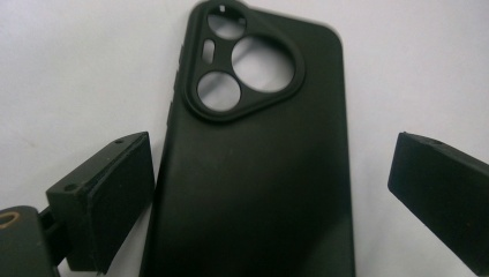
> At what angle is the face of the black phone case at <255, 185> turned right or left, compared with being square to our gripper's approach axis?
12 deg right
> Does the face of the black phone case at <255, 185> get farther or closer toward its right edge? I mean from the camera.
farther
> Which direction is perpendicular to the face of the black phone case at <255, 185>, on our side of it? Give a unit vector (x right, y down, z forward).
[0.17, -0.26, -0.95]
